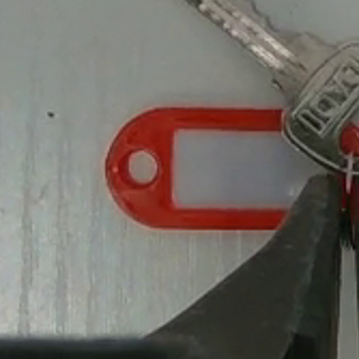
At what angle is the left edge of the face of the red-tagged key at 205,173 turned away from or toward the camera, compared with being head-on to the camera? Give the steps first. Normal (right, down, forward): x=-0.11, y=0.04, z=-0.99
Result: away from the camera by 5°
